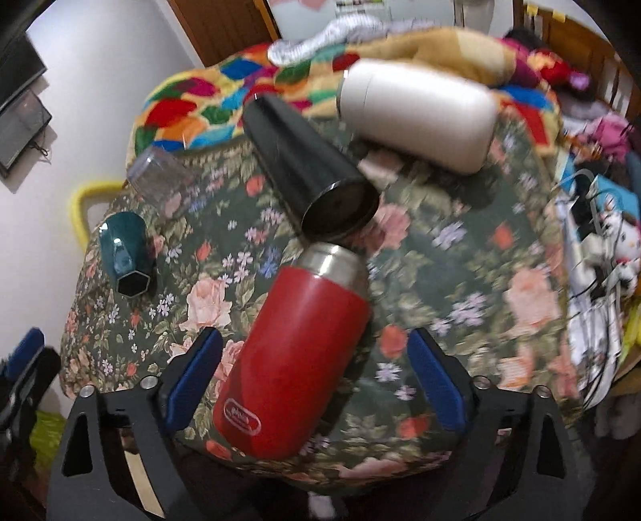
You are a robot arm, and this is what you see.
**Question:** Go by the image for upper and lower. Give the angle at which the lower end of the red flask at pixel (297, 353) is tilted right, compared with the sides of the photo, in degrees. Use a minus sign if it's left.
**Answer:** -25

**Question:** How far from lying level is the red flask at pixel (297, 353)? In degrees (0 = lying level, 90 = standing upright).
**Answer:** 0°

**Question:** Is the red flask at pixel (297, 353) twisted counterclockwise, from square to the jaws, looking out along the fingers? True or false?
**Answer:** false

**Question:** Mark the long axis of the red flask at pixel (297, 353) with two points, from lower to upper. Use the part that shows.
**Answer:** (248, 454) and (345, 248)

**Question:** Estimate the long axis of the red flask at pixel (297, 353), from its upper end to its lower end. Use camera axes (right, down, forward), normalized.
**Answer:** x=-0.40, y=0.86, z=-0.30

